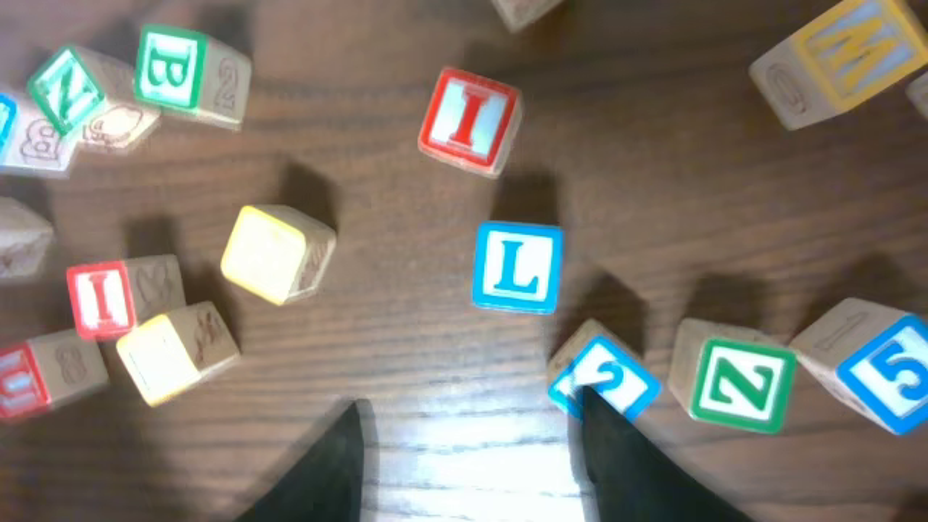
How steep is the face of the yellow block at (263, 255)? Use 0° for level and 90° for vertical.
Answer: 1°
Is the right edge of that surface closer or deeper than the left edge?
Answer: closer
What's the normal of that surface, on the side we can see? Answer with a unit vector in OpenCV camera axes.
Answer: x=-0.15, y=0.07, z=-0.99
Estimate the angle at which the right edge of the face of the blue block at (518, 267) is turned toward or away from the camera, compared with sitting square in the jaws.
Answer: toward by 10°
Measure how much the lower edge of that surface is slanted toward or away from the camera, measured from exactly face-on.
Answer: away by 6°
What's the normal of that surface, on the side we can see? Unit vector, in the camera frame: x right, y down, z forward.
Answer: x=-0.17, y=0.09, z=-0.98
